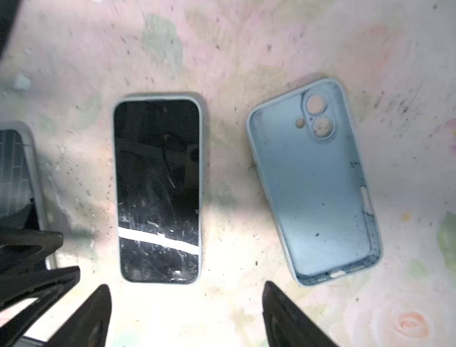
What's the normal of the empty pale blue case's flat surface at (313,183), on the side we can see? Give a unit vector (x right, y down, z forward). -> (0.17, 0.08, -0.98)
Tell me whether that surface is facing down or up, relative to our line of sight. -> Down.
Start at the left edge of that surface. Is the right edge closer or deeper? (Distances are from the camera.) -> Deeper.
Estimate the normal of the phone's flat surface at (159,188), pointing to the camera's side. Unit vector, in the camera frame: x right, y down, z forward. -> (0.16, 0.12, -0.98)
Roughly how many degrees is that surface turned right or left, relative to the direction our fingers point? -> Left by 4°.
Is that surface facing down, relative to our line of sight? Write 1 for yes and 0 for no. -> 1
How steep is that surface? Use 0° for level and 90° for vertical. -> 3°.
